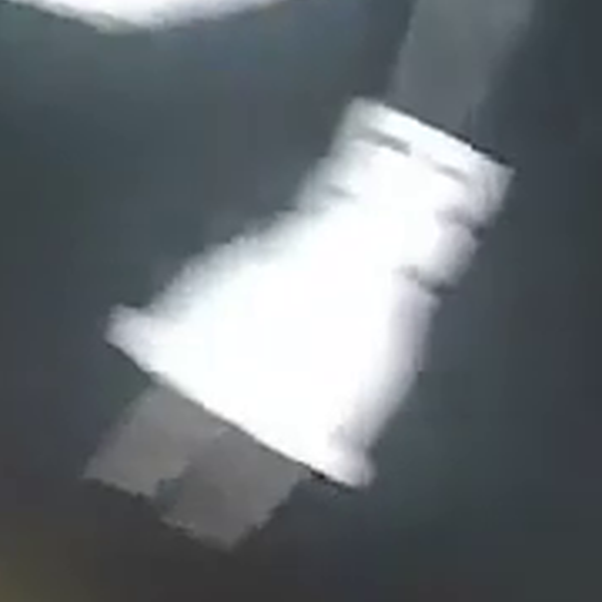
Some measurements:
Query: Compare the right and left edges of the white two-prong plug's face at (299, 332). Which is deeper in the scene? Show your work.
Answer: Normal (right, down, forward): (0.42, 0.16, -0.89)
Result: right
